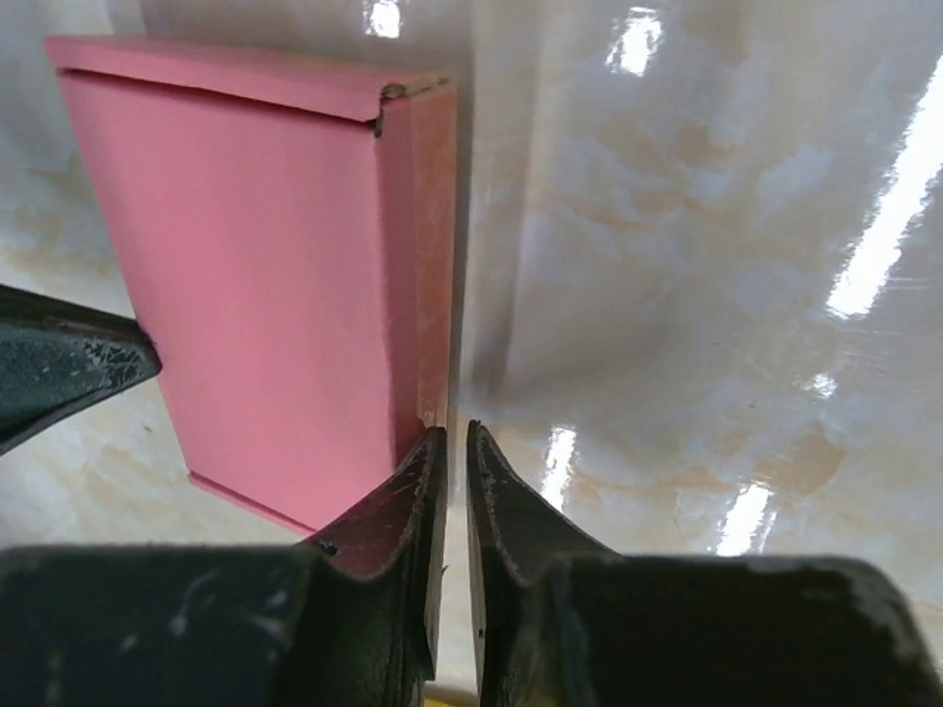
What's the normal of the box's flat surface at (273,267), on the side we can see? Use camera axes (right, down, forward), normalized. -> (-0.43, 0.50, -0.75)
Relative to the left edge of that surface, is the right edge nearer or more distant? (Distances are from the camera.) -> nearer
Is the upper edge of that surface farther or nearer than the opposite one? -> nearer
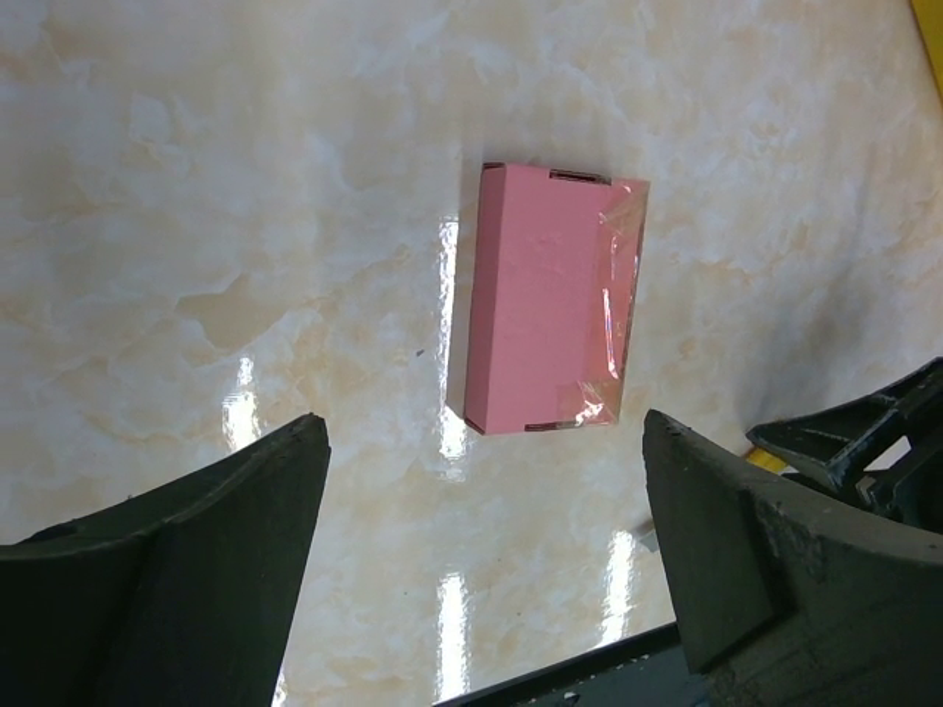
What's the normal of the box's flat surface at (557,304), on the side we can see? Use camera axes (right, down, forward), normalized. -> (0.39, 0.23, -0.89)
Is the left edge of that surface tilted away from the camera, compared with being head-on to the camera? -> no
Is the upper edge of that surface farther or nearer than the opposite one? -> nearer
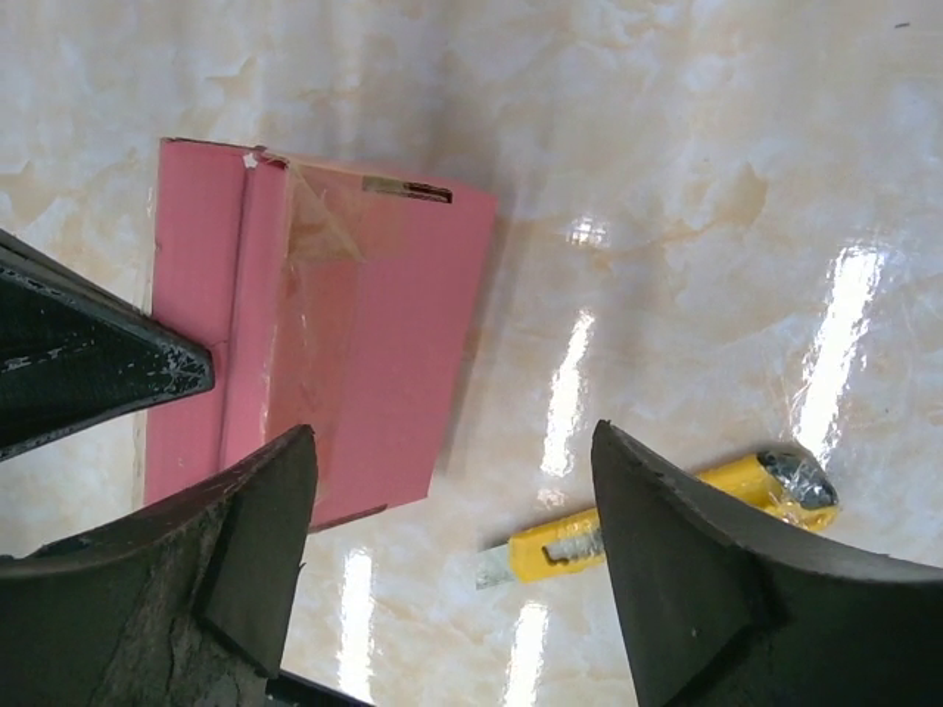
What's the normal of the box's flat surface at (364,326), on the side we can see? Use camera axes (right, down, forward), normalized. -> (0.68, 0.35, -0.64)
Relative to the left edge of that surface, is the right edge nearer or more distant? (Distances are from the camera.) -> more distant
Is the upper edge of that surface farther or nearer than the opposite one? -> nearer
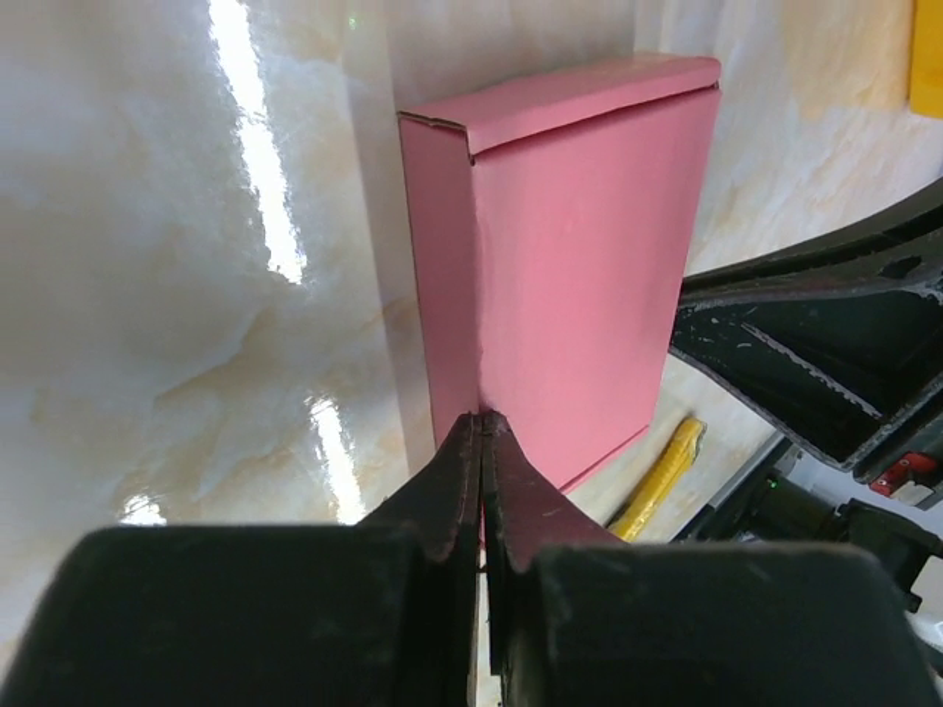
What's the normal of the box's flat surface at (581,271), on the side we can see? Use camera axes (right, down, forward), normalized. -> (0.62, 0.45, -0.64)
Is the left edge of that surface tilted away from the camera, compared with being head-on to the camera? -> no
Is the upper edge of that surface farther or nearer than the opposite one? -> nearer
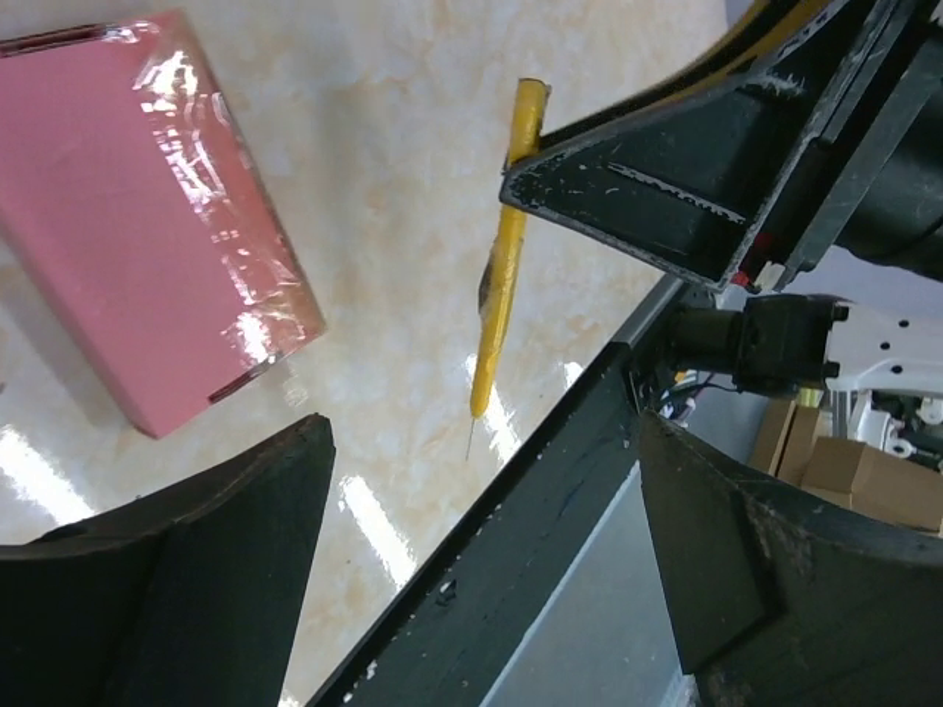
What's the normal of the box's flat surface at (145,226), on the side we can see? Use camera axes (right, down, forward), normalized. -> (0.73, 0.13, -0.67)
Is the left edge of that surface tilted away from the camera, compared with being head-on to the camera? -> no
